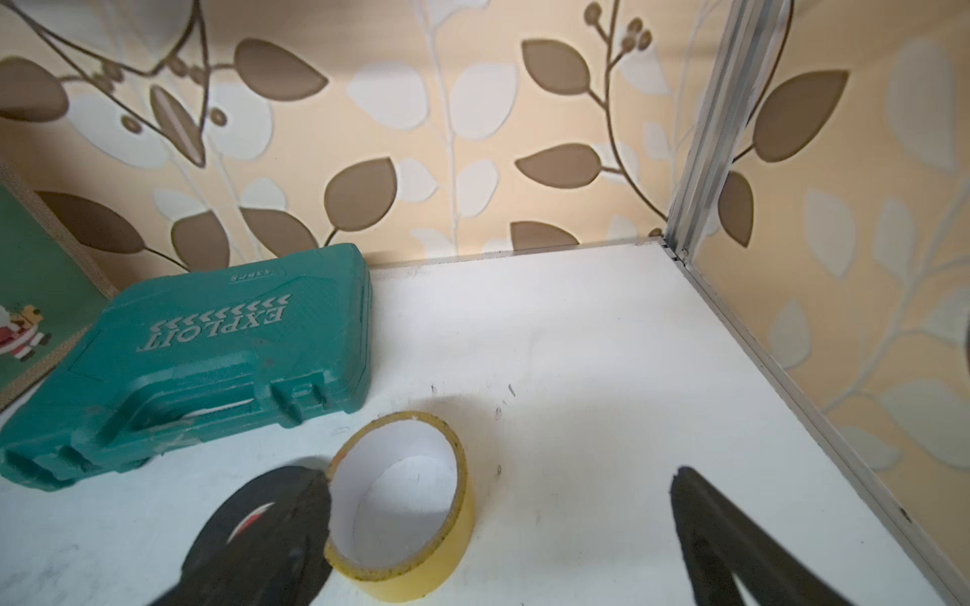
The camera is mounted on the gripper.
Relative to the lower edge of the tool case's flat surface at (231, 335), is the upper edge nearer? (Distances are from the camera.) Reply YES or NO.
NO

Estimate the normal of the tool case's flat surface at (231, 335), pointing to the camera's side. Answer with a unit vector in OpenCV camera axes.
(-0.06, -0.73, -0.68)

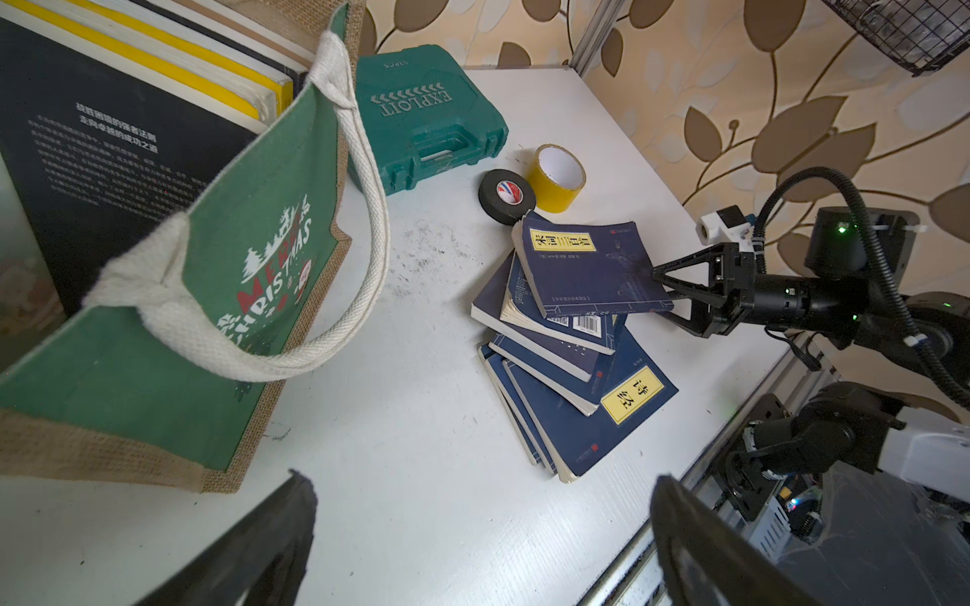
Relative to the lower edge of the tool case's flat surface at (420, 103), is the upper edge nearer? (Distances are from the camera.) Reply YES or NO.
NO

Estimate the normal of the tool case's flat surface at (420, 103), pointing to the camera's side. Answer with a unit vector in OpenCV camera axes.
(0.35, -0.43, -0.83)

